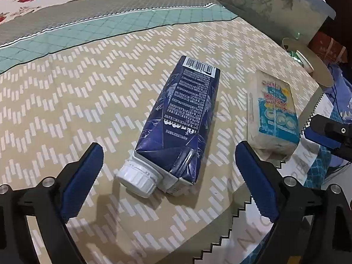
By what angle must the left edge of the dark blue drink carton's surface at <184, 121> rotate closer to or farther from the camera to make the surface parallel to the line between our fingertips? turn it farther from the camera by 11°
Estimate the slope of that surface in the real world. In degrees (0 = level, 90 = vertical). 1°
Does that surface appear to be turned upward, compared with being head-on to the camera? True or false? true
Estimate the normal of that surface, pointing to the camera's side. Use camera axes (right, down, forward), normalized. (0.23, -0.48, -0.85)
